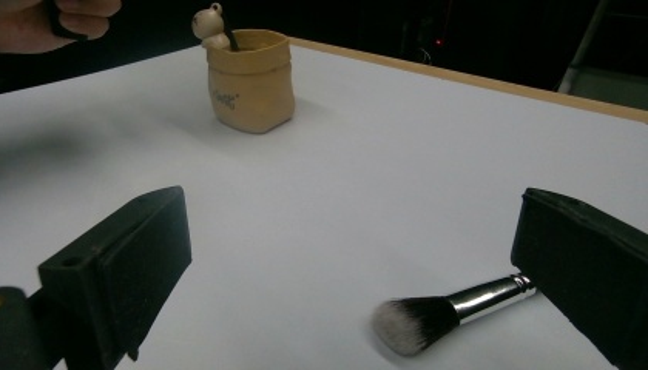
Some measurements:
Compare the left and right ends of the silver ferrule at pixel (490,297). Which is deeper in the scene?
the right end

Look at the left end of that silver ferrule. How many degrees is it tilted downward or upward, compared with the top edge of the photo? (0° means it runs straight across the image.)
21 degrees downward

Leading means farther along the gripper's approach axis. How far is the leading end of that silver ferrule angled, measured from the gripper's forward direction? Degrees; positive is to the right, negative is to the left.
71

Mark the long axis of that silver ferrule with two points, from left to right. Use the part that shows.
(452,311) and (531,281)

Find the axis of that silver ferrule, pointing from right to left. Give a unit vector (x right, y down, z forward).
[-0.94, 0.20, -0.29]

